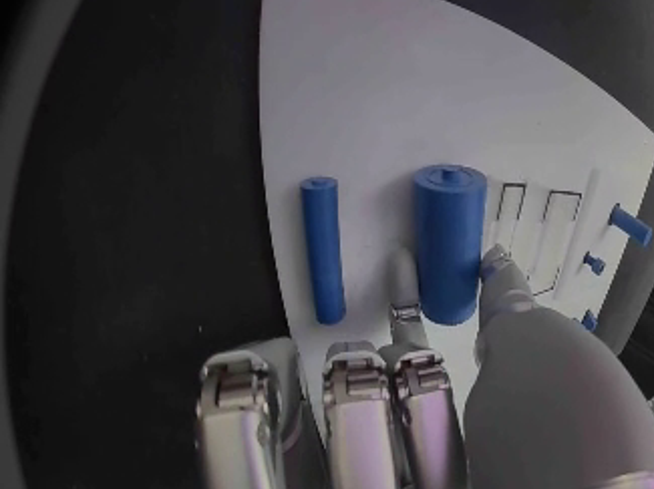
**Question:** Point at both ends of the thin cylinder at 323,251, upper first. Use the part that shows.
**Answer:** 317,177 and 333,324

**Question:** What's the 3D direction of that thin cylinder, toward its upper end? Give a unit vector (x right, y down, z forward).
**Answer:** [-0.11, -0.88, -0.46]

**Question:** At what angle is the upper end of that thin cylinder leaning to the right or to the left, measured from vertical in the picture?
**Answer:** 6° to the left

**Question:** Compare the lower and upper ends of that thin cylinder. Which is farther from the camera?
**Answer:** the lower end

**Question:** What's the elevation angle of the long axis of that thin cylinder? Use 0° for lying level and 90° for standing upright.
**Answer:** 4°

